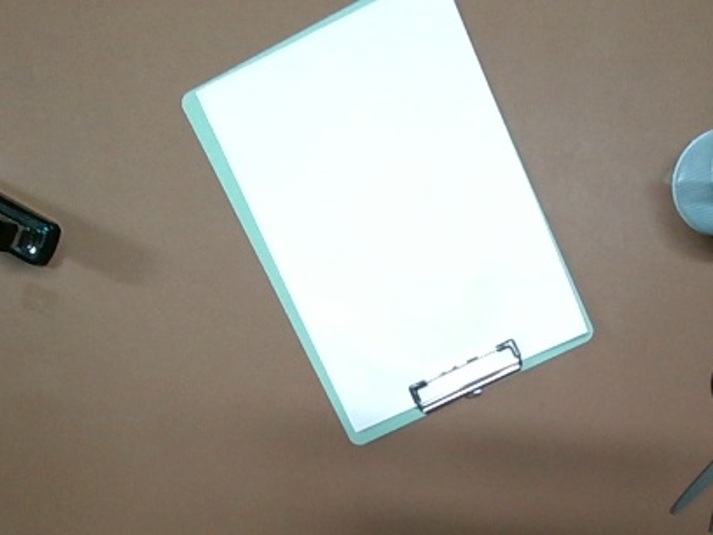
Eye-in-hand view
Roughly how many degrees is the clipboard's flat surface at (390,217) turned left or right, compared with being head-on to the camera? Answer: Left by 7°.
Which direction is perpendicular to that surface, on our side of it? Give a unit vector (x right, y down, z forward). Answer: x=-0.17, y=-0.04, z=-0.98
